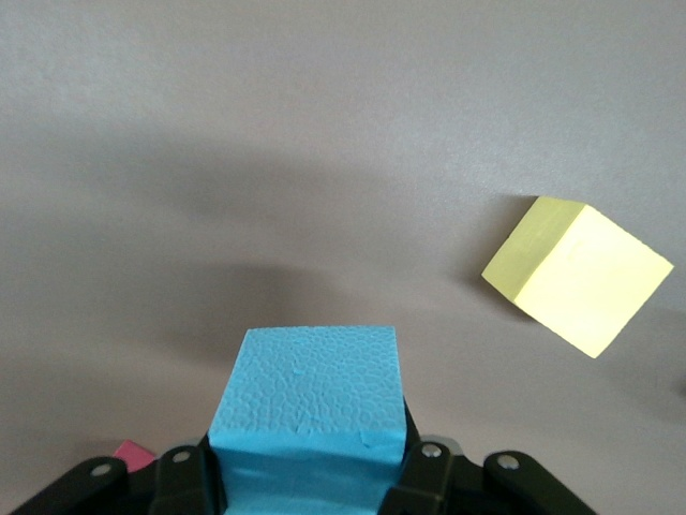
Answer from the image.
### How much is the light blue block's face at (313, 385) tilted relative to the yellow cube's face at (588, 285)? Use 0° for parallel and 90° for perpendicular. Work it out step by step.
Normal (right, down, forward): x=-0.03, y=-0.93, z=-0.36
Other normal: x=-0.07, y=0.21, z=-0.97
Result: 81°

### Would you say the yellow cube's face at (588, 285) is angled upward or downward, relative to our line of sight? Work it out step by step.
Normal (right, down, forward): x=-0.07, y=0.21, z=-0.97
Result: down

